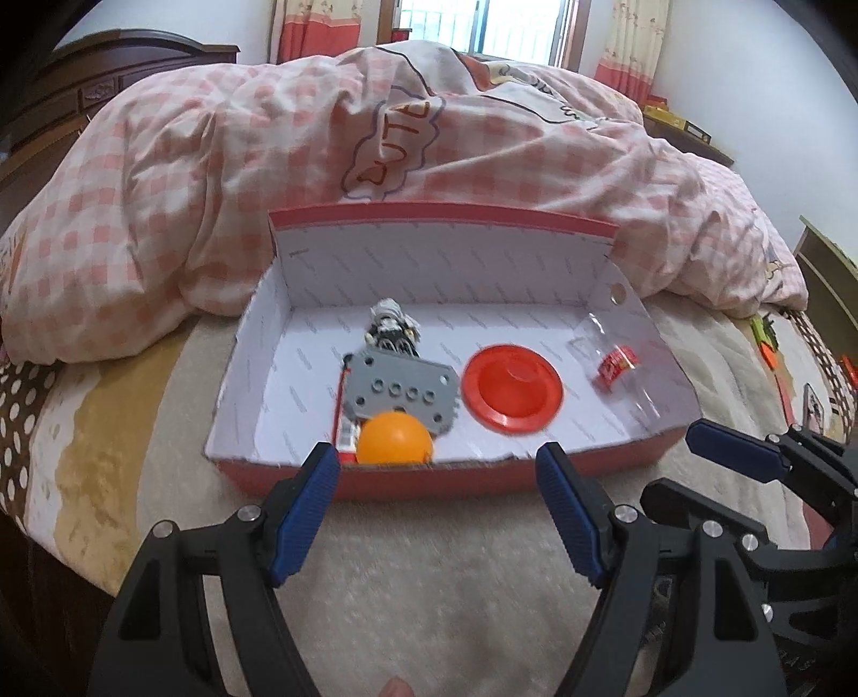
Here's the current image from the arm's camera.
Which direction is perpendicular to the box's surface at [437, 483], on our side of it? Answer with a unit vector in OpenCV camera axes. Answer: [0.07, 0.75, -0.66]
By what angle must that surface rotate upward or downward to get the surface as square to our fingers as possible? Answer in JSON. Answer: {"turn": "up", "degrees": 35}
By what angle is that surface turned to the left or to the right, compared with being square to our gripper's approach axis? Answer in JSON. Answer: {"direction": "right", "degrees": 6}
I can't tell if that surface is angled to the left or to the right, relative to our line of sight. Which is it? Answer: right
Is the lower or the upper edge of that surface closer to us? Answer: the upper edge
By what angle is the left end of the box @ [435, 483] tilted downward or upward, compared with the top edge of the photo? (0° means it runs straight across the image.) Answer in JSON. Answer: {"direction": "down", "degrees": 3}
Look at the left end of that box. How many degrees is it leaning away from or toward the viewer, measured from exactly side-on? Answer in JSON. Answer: {"direction": "toward", "degrees": 7}
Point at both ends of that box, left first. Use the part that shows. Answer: [335, 485] and [535, 474]
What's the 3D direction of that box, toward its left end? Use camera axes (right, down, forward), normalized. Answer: [-1.00, 0.01, -0.10]
